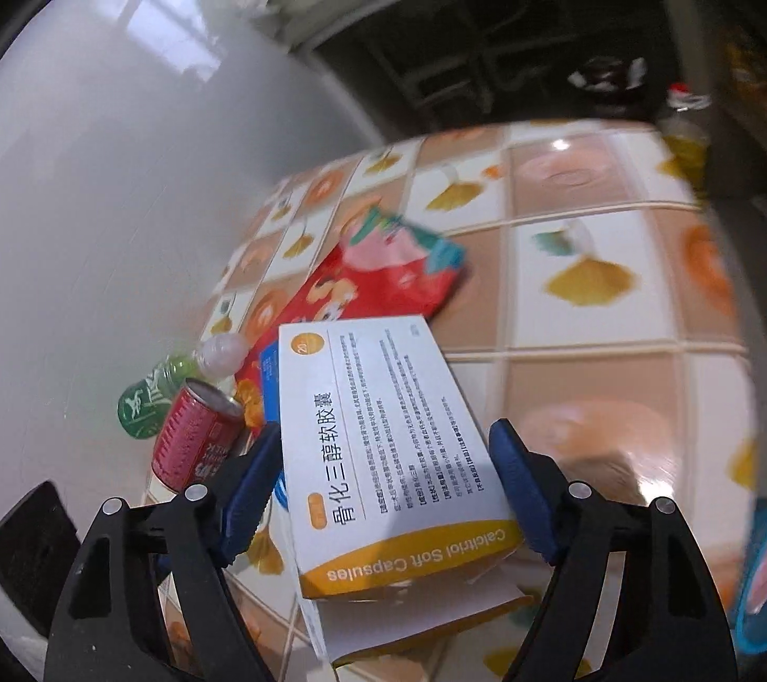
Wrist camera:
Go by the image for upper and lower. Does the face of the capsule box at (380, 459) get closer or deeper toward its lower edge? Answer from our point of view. Closer
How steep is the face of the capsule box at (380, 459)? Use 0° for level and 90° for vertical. 38°
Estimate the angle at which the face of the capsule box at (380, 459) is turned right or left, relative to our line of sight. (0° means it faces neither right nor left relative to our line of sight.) Right by 1°
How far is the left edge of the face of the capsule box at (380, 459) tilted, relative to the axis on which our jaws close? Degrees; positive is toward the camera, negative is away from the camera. 3
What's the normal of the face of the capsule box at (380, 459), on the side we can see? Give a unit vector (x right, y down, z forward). x=0.03, y=-0.75, z=-0.66
